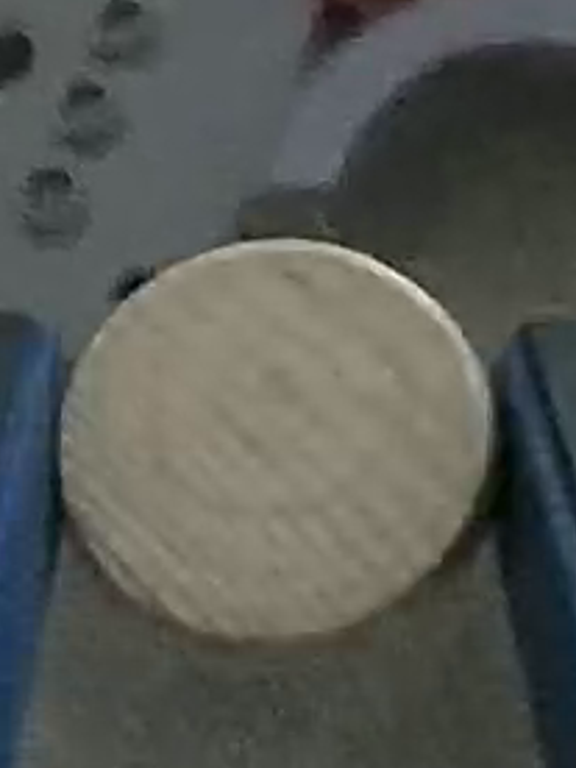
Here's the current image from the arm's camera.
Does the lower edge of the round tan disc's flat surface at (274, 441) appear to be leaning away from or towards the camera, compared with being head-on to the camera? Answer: towards the camera
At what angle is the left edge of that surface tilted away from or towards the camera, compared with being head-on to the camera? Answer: away from the camera by 5°
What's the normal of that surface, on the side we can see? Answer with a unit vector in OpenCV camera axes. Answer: [-0.08, -0.39, -0.92]
